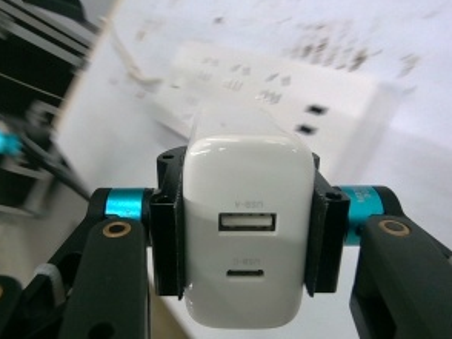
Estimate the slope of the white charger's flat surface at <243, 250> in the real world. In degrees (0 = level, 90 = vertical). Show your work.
Normal (right, down, forward): x=0.04, y=0.29, z=-0.96
Up: x=-0.63, y=-0.28, z=-0.73
Result: 54 deg.
